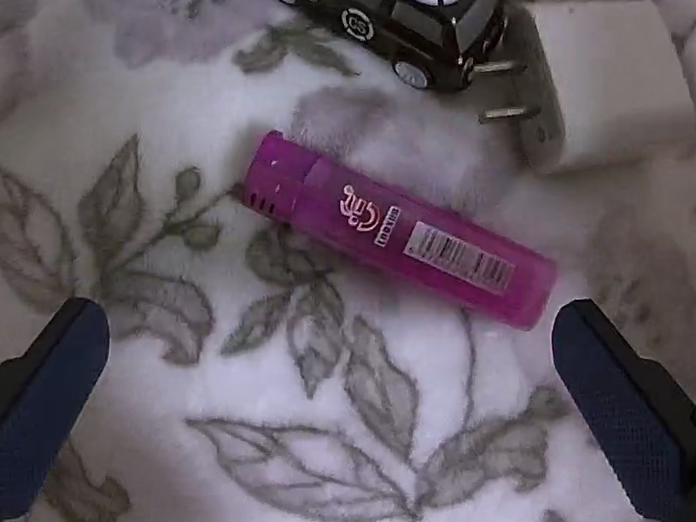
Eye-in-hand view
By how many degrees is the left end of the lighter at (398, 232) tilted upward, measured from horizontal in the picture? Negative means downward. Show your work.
Ends: left (246, 160); right (550, 301)
Result: 25
